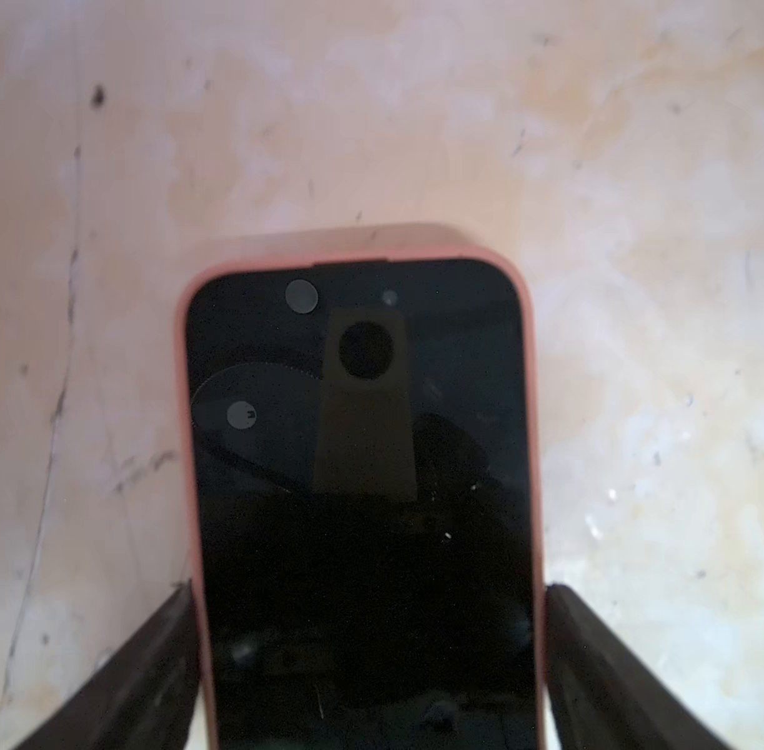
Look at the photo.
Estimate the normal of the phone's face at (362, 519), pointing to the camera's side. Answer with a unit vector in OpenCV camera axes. (0.05, 0.05, -1.00)
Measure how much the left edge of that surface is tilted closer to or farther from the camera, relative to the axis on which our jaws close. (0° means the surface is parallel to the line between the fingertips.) Closer to the camera by 1°.
